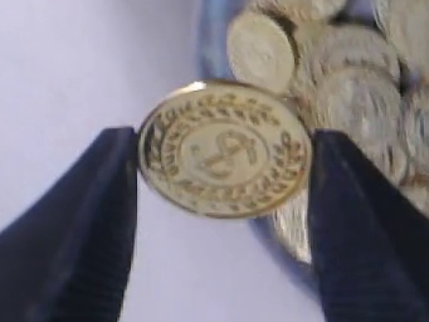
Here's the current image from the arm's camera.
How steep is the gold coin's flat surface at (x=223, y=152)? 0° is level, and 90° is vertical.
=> 33°.
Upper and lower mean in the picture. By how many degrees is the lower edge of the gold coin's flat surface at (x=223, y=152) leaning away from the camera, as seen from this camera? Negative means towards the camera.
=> 42
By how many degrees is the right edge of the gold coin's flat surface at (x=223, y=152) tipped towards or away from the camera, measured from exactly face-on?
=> Towards by 2°.
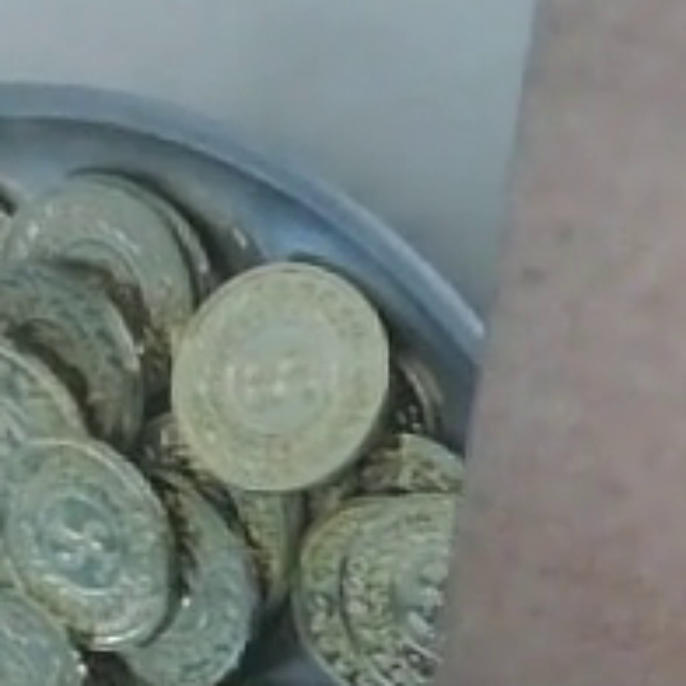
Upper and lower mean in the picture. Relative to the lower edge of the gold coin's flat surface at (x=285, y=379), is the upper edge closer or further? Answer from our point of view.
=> Further.
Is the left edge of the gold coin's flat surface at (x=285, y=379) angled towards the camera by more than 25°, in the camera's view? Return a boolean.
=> False
